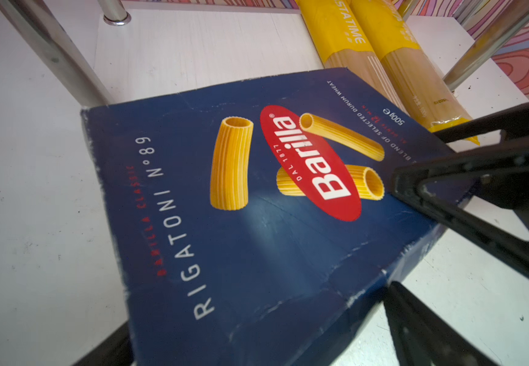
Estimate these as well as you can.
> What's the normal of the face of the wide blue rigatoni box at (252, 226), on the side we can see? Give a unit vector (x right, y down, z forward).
(0.12, -0.59, -0.80)
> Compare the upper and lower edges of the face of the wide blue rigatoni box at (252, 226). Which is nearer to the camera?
The lower edge
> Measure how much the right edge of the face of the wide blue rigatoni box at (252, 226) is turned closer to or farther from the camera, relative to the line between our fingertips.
10° farther from the camera
